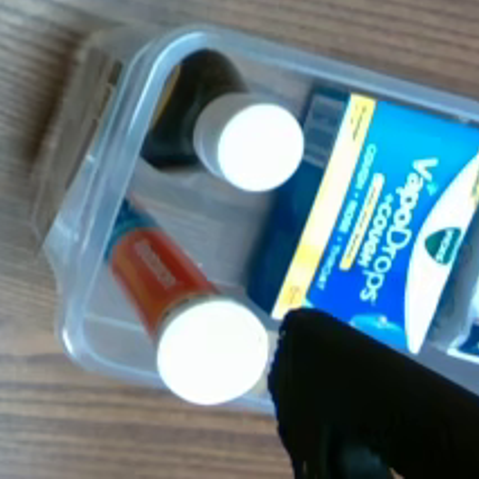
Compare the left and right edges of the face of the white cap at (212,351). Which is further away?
Right.

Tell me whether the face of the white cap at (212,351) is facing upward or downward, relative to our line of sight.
Down.

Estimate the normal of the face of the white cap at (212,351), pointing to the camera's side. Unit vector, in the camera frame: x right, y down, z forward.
x=0.38, y=0.34, z=-0.86

